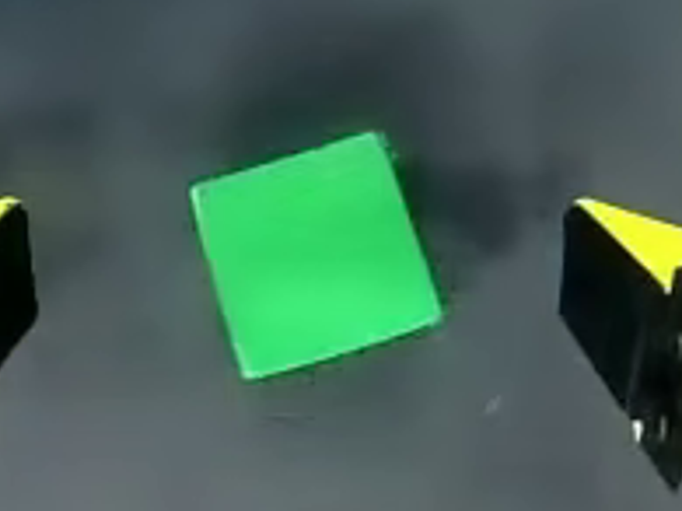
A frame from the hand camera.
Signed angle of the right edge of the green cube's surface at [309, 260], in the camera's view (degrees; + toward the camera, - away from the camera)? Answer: 5
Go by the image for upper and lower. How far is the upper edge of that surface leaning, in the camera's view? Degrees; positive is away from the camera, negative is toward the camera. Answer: 5
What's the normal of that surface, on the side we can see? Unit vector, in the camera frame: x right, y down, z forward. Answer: x=-0.05, y=-0.09, z=-0.99
